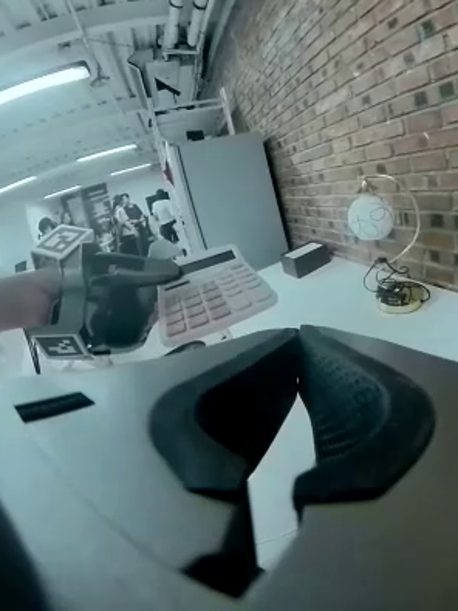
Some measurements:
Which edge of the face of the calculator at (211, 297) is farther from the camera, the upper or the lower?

upper

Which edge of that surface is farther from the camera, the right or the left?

left

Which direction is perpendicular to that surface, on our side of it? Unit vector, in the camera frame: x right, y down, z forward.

(-0.22, -0.66, -0.71)

